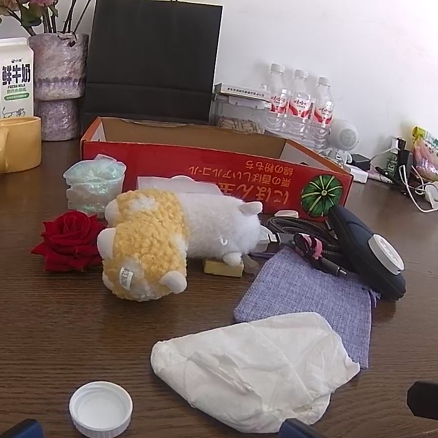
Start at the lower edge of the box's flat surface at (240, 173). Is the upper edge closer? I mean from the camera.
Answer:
Yes.
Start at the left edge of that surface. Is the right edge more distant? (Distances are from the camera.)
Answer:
Yes.
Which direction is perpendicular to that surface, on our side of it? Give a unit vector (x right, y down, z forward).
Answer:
x=0.22, y=0.41, z=-0.89
